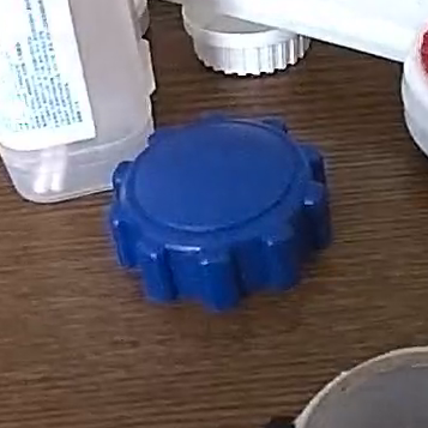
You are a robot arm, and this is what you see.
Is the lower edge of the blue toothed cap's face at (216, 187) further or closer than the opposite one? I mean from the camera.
closer
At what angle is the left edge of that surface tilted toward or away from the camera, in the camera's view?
11 degrees away from the camera
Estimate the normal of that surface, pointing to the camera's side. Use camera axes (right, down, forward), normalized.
(-0.13, -0.71, -0.69)
